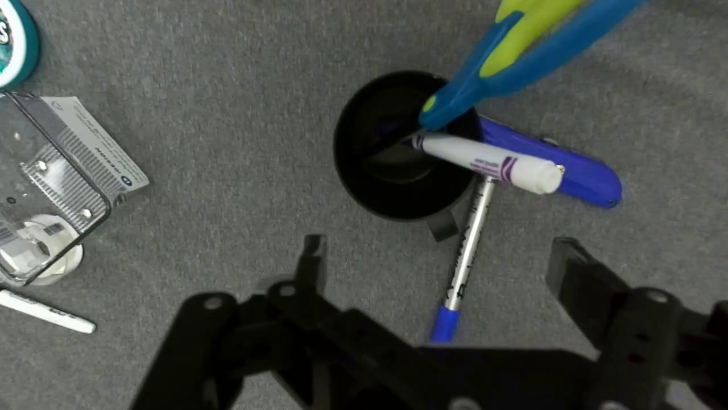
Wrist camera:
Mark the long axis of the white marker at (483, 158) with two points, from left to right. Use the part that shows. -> (413, 135) and (560, 183)
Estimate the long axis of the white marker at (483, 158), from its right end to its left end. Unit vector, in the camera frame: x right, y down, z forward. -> (-0.51, -0.33, 0.79)
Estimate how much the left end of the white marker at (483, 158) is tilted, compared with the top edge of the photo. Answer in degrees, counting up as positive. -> 18
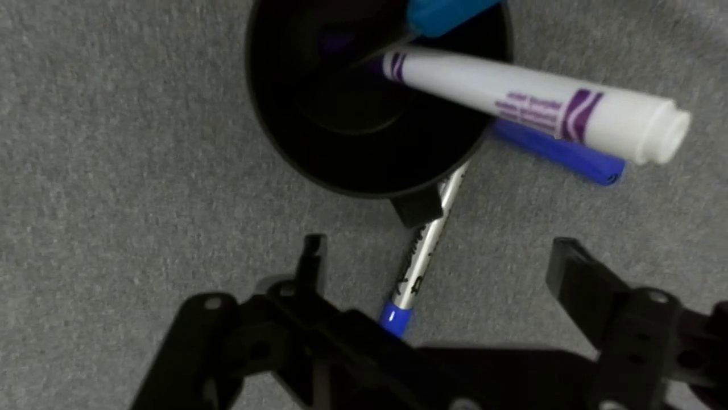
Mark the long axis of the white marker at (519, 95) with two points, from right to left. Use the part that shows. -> (680, 144) and (384, 54)
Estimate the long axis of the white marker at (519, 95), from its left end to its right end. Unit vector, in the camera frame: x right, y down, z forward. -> (0.63, 0.43, -0.65)
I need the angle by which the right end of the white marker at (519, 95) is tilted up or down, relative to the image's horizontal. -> 17° down
